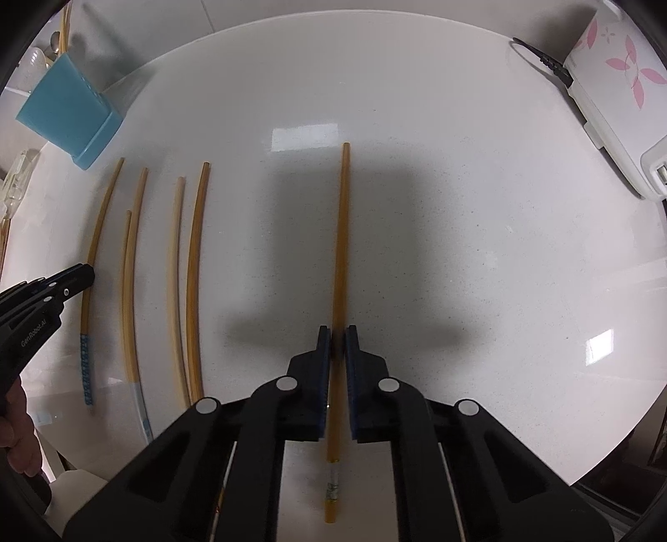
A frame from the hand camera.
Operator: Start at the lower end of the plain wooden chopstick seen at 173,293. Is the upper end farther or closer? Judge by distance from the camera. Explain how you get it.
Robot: Ends: upper 182,177; lower 186,409
Axis, lower to upper (right, down, forward): [-0.11, -0.98, 0.19]
Result: Farther
